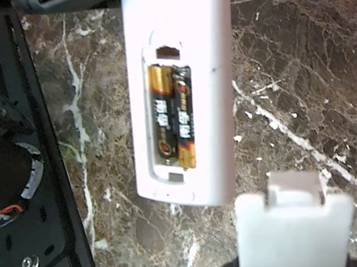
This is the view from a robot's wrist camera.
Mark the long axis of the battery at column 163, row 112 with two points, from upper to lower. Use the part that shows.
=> column 159, row 64 and column 167, row 162
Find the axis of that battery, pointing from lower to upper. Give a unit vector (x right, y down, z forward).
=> (-0.09, -0.93, -0.37)
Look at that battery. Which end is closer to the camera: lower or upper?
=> Upper
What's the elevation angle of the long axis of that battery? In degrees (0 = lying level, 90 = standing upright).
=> 39°
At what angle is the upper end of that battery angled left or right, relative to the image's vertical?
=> 5° left
